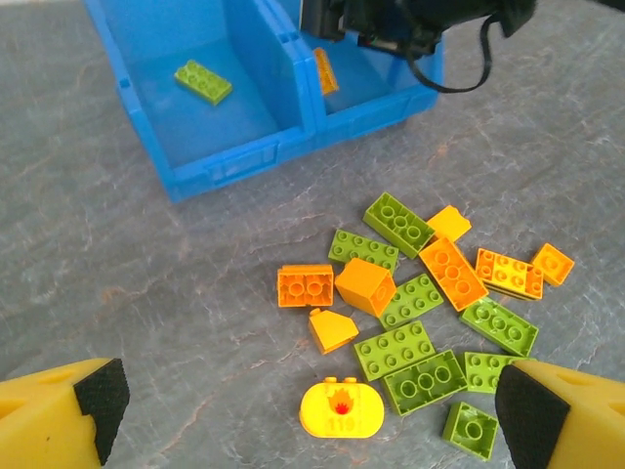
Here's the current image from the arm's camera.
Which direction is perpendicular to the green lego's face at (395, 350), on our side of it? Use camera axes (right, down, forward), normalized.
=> (0.06, -0.46, -0.89)
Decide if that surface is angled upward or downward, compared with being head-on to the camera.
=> Up
